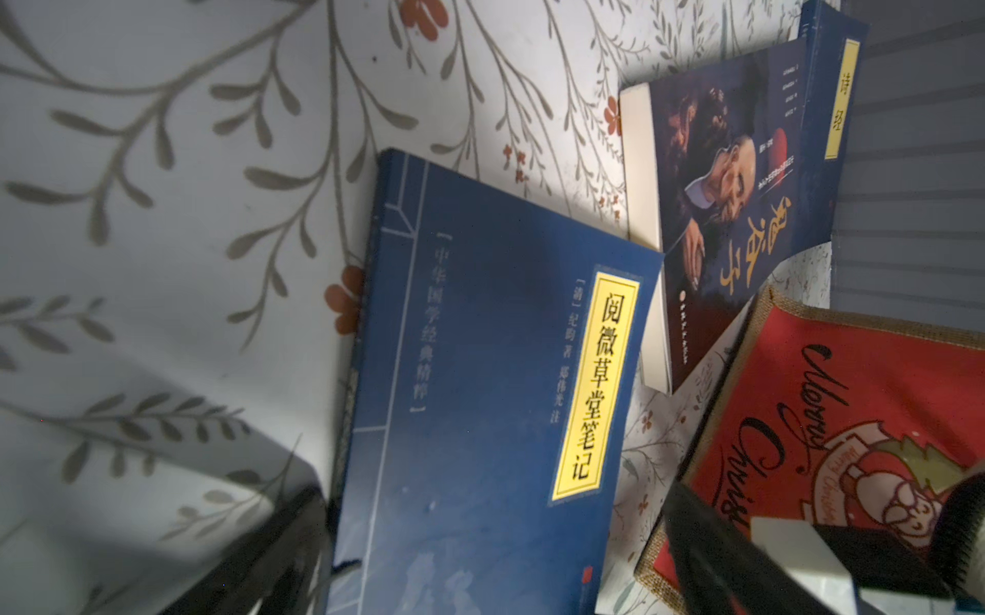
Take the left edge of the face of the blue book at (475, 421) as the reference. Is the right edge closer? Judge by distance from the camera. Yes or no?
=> no
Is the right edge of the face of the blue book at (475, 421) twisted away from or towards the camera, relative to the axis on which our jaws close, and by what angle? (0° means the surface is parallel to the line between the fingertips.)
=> away by 34°
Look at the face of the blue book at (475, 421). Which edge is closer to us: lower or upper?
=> upper
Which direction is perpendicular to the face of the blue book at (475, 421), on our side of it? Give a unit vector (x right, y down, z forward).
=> [0.56, 0.16, -0.81]
